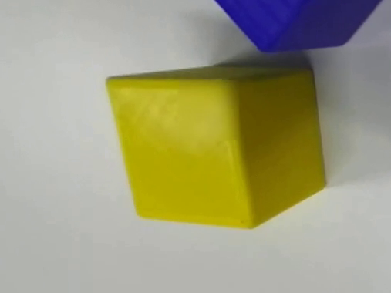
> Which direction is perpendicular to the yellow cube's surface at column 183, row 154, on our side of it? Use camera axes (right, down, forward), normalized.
x=-0.64, y=0.21, z=-0.74
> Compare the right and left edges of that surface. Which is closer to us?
right
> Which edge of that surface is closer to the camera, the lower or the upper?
upper
